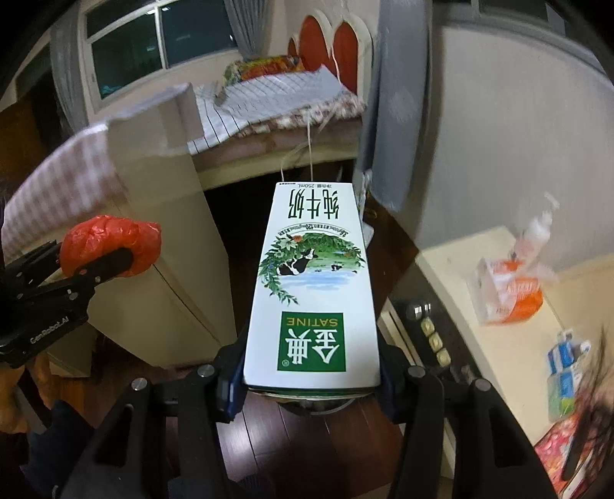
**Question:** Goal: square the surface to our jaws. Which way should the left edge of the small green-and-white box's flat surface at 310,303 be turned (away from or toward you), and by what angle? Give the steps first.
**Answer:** Normal (right, down, forward): (-0.01, -0.63, -0.78)
Line between the fingertips: (1.00, 0.00, -0.01)
Result: 0°

